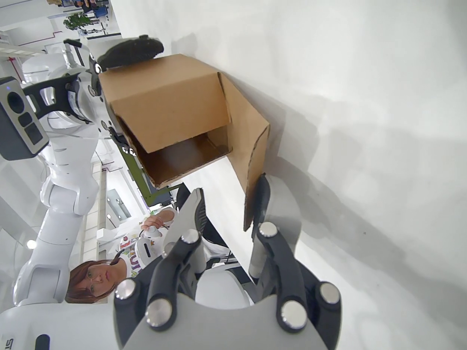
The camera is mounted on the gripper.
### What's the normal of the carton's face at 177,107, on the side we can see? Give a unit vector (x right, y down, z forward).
[0.50, 0.39, -0.77]

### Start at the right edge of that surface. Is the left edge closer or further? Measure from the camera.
closer

